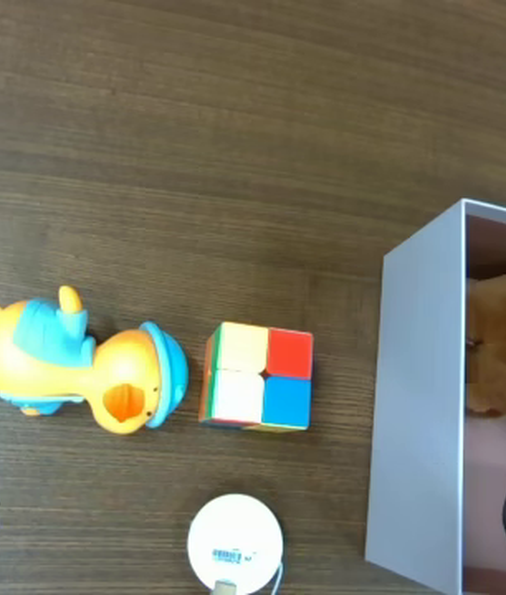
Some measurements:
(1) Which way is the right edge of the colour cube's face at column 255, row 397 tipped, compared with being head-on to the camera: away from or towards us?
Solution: away
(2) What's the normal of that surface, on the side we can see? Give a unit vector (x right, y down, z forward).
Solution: [0.22, -0.27, -0.94]
